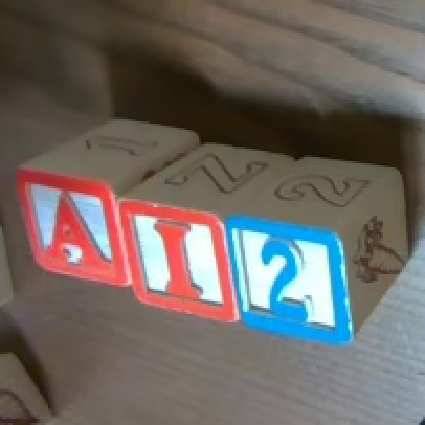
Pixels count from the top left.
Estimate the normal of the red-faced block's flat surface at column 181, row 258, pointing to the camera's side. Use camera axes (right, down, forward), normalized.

x=-0.61, y=0.47, z=-0.64

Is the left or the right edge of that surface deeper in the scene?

Left.

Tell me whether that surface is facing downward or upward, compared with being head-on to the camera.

Down.

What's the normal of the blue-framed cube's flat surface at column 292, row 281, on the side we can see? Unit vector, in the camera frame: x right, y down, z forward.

x=-0.61, y=0.45, z=-0.65

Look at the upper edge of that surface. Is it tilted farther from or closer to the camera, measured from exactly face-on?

Closer.

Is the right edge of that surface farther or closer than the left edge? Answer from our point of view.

Closer.

